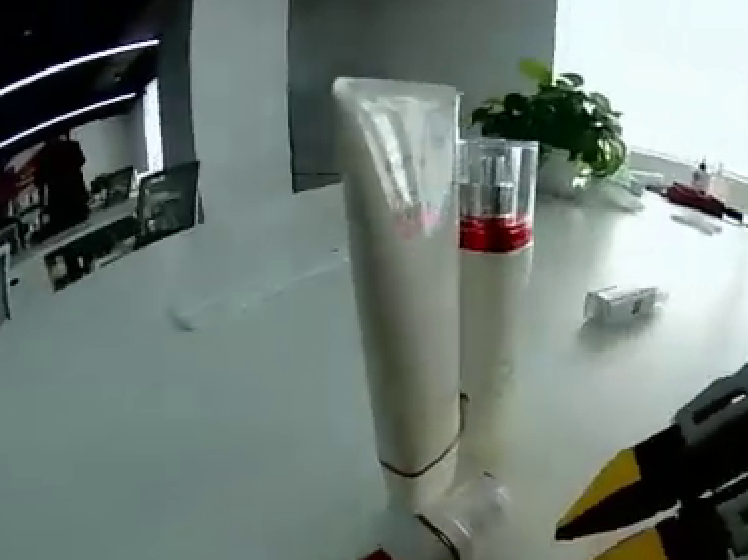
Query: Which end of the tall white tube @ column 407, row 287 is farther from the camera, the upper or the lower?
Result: Lower
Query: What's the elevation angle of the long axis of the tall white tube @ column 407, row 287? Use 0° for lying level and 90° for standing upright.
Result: 87°
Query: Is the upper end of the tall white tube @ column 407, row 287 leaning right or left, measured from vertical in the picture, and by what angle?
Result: Left by 5°
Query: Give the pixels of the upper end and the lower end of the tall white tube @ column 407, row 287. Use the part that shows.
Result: column 394, row 73 and column 429, row 505
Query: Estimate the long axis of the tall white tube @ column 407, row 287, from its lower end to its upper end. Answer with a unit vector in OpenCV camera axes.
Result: x=-0.12, y=-0.94, z=-0.33
